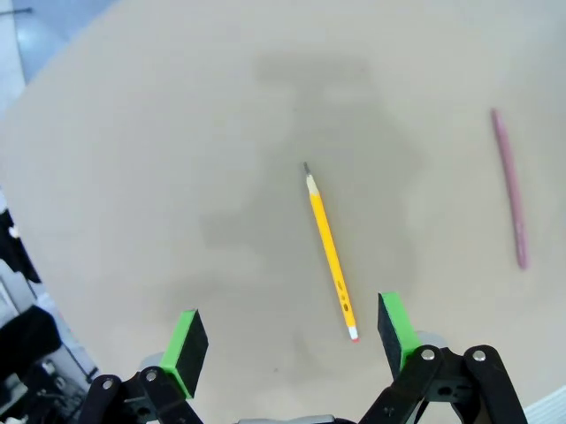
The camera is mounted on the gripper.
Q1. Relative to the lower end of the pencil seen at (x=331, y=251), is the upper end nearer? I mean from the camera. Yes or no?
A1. yes

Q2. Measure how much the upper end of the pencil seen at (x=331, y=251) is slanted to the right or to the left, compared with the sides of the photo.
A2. 16 deg to the left

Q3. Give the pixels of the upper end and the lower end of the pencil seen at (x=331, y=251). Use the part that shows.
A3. (x=304, y=162) and (x=355, y=341)

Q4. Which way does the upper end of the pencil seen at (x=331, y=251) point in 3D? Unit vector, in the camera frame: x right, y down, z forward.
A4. x=-0.30, y=-0.93, z=-0.20

